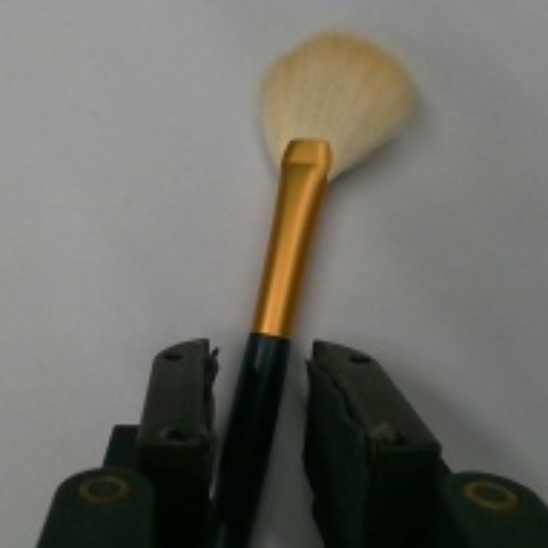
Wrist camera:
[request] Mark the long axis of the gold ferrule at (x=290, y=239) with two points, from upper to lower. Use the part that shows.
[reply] (x=311, y=139) and (x=270, y=334)
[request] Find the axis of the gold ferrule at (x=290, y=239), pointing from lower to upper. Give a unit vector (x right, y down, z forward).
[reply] [0.20, -0.95, 0.22]
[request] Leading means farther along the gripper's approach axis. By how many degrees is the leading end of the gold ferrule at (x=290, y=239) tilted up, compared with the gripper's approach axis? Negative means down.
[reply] 67
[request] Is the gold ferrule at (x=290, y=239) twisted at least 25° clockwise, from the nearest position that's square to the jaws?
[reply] No
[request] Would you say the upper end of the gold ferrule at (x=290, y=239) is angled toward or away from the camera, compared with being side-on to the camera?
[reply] Away
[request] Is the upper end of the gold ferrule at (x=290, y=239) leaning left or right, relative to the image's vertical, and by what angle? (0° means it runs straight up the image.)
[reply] 12° right
